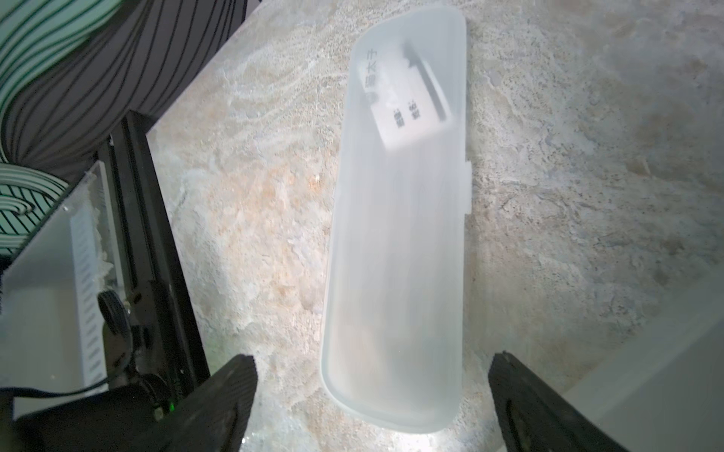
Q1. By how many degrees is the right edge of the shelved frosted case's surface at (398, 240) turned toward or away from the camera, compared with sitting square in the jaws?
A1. 23° toward

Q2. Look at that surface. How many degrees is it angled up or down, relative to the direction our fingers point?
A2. 36° up

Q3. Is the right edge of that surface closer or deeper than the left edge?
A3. closer

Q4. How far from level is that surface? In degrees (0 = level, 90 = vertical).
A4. 2°

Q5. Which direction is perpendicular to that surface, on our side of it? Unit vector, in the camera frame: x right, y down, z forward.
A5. x=-0.41, y=-0.15, z=-0.90

